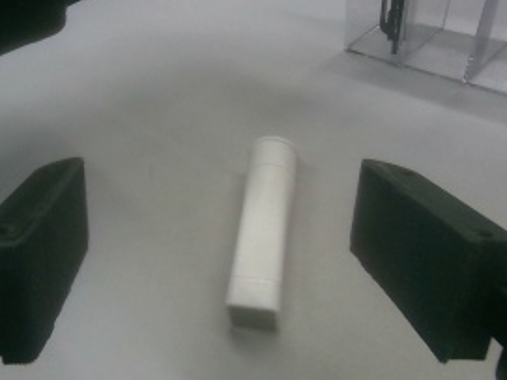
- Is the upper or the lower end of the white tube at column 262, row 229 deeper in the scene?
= the upper end
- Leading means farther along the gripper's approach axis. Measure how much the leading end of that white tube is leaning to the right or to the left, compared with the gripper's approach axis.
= to the right by 16°
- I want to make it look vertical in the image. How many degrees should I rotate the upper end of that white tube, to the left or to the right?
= turn it to the left by 8°
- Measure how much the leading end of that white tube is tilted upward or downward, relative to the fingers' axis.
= upward by 28°
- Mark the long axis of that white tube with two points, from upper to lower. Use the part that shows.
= column 275, row 137 and column 248, row 327
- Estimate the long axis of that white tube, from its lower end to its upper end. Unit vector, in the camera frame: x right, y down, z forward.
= [0.13, -0.75, 0.65]
